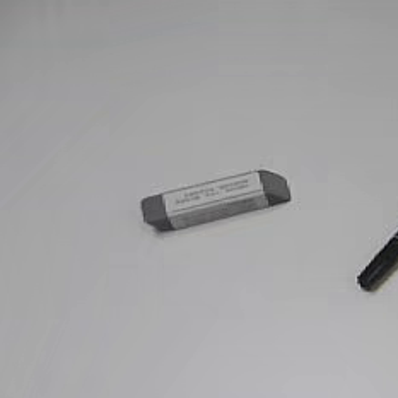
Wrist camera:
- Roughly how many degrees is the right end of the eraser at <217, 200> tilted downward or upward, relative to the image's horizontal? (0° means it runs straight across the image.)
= 15° up
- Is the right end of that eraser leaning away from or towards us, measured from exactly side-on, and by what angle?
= 5° towards
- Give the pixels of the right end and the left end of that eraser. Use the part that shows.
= <286, 182> and <144, 220>
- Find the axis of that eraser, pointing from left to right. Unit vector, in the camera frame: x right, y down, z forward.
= [0.95, -0.31, -0.11]
